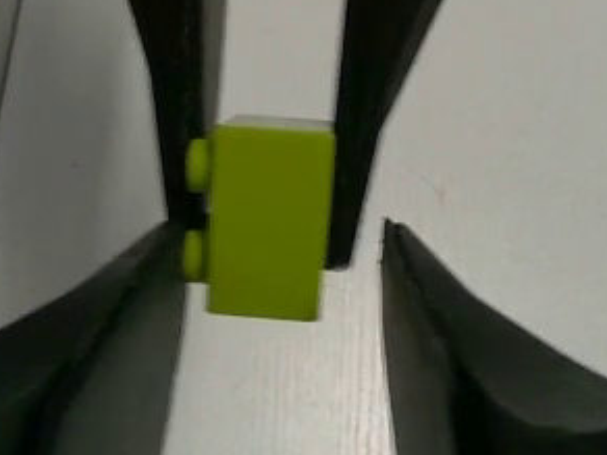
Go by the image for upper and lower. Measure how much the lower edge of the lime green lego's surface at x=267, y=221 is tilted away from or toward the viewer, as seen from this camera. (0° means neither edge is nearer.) Away by 10 degrees
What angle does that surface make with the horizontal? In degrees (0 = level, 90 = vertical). 32 degrees
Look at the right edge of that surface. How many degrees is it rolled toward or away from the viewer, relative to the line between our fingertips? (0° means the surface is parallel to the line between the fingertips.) 0 degrees
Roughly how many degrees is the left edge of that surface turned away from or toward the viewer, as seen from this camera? Away by 4 degrees
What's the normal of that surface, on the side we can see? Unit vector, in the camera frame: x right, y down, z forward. x=-0.03, y=0.18, z=-0.98
